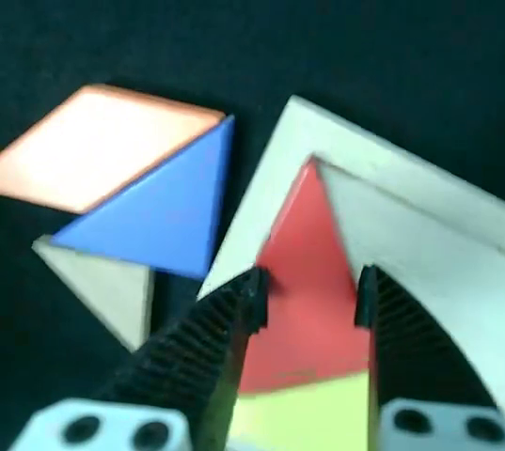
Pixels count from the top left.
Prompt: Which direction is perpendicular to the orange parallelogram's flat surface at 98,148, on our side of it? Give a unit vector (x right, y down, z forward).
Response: [-0.14, 0.44, -0.89]

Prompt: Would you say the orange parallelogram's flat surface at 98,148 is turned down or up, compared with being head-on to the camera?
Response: Down.

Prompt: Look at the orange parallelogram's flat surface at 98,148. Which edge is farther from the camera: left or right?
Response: The left edge.

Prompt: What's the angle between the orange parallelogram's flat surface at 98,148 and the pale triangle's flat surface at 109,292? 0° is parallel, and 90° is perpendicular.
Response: 3°.

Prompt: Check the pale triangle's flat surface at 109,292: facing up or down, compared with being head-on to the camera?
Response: Down.

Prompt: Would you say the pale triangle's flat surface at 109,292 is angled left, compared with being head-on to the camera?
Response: Yes.

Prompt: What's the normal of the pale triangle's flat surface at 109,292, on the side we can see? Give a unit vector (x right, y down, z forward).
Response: [-0.15, 0.40, -0.90]

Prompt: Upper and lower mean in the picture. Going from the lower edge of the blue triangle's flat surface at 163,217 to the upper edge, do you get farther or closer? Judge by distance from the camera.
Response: Closer.

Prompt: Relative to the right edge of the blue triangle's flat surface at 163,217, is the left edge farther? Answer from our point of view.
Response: Yes.

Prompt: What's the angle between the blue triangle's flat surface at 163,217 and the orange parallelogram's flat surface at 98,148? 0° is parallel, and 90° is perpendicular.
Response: 1°.

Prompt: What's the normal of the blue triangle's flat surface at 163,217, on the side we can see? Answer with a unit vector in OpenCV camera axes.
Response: [-0.14, 0.43, -0.89]

